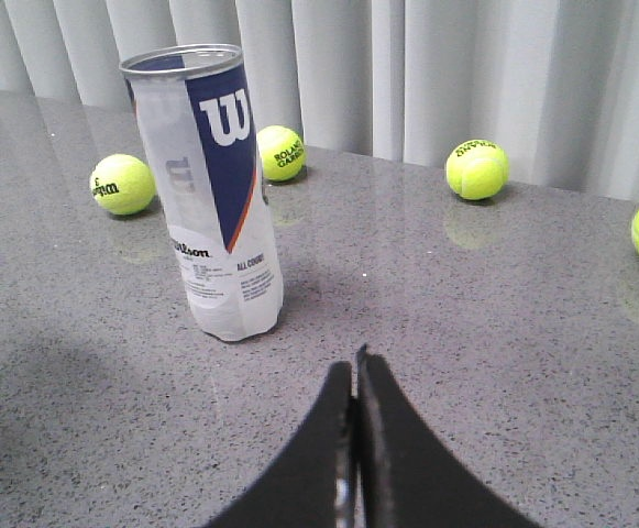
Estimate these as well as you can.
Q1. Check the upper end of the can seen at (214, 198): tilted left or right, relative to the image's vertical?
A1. left

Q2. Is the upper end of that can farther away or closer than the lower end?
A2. closer

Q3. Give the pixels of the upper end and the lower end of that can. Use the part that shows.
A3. (183, 45) and (242, 339)

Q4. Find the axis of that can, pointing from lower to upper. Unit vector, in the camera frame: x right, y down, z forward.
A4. [-0.06, -0.80, -0.60]

